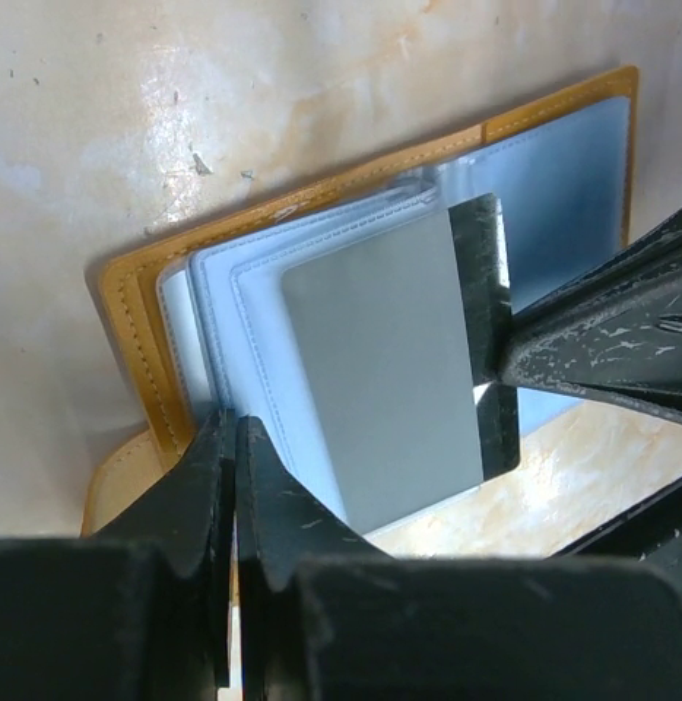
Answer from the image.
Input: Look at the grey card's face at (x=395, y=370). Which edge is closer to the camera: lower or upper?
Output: Upper
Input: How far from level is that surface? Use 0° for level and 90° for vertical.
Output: 12°
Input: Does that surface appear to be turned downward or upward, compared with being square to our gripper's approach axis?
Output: Up
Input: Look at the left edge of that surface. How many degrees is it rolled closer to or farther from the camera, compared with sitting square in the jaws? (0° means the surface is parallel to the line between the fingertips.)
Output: 15° closer
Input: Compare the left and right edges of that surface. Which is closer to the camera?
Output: Left
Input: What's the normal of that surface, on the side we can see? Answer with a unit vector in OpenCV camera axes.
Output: [0.41, 0.36, -0.84]
